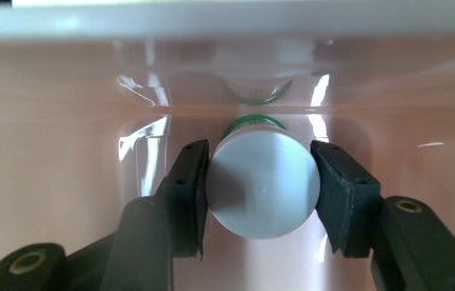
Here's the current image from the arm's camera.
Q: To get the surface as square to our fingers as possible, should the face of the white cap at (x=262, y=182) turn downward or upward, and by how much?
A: turn it down by 5 degrees
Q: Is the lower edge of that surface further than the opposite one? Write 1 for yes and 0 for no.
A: 1
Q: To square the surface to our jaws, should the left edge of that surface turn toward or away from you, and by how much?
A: 0 degrees
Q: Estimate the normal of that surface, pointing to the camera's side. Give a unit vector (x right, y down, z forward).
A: x=-0.02, y=0.22, z=-0.98
